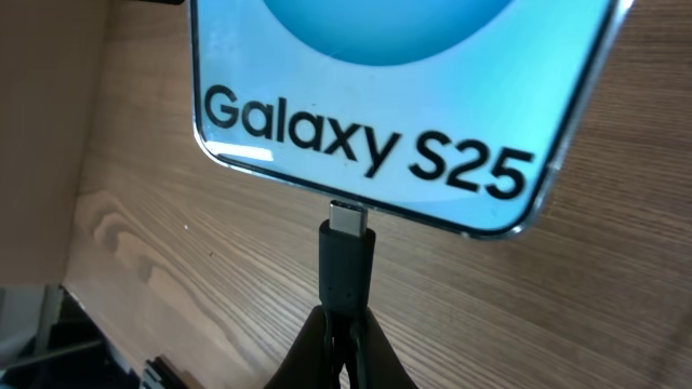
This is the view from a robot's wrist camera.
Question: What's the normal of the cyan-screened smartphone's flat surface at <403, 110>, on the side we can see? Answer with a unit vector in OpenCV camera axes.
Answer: [-0.38, 0.26, -0.89]

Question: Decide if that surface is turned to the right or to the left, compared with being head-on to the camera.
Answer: left

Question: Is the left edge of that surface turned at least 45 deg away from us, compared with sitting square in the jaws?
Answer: no

